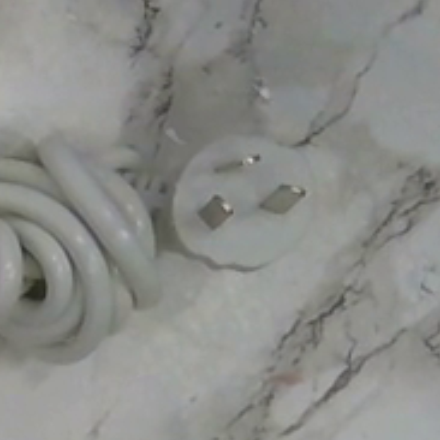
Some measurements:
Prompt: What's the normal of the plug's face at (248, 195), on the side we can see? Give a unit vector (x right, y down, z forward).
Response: x=0.36, y=-0.27, z=-0.89

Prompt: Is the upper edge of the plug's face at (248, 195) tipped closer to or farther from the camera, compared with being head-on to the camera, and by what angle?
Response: 18° farther.

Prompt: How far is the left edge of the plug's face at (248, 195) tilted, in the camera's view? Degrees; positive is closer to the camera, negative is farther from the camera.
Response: 23

